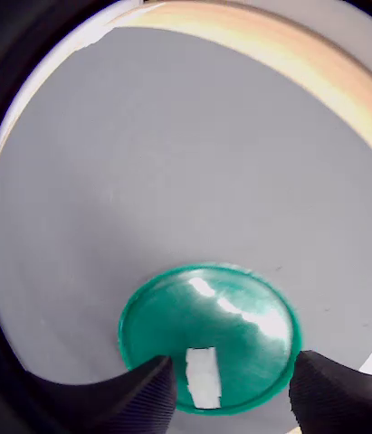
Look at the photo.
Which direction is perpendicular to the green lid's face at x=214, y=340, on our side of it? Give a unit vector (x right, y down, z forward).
[-0.10, -0.14, -0.99]
